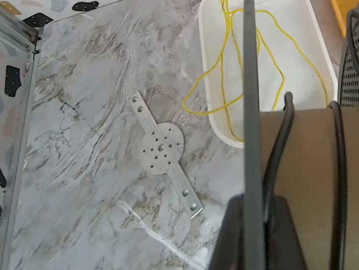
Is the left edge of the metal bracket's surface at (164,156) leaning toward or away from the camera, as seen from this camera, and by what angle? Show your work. Normal (right, down, forward): x=-0.38, y=-0.29, z=-0.88
Result: 25 deg away
